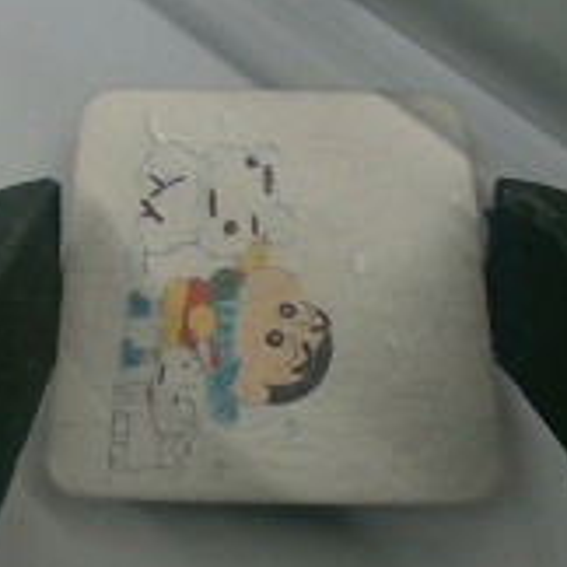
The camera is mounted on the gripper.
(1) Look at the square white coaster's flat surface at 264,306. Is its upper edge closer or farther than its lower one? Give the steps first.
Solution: Normal (right, down, forward): [0.09, -0.23, -0.97]
Result: Farther
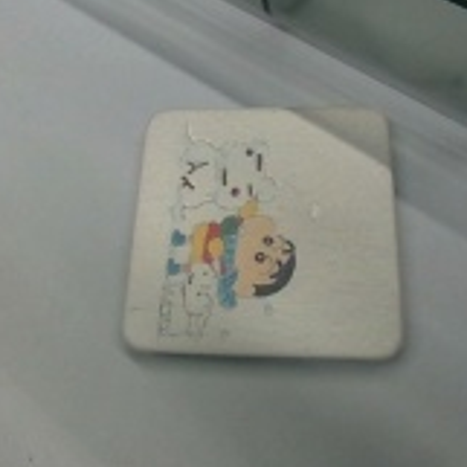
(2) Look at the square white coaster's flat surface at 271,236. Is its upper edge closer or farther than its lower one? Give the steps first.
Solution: Normal (right, down, forward): [-0.11, -0.31, -0.95]
Result: Farther
